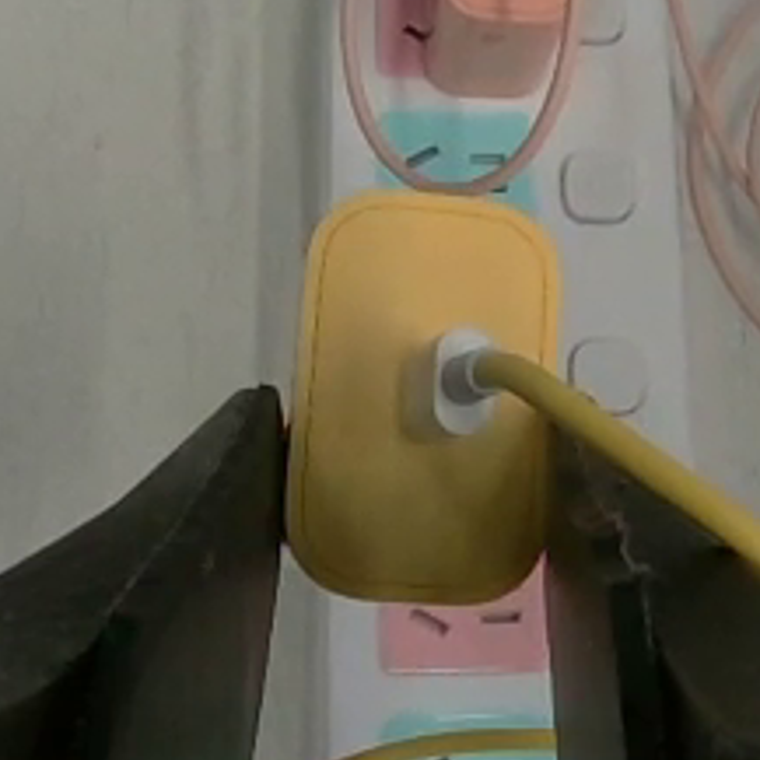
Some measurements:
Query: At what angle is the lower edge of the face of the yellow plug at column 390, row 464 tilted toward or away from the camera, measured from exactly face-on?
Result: Toward the camera by 2 deg.
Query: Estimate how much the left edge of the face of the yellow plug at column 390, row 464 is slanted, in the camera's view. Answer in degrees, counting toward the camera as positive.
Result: 3
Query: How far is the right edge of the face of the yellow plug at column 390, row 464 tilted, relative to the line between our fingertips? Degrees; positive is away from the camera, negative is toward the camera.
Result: 6
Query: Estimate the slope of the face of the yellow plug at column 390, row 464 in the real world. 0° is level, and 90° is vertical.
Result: 5 deg.
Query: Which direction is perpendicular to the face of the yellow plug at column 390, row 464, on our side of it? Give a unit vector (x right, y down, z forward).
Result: [0.04, -0.10, -0.99]
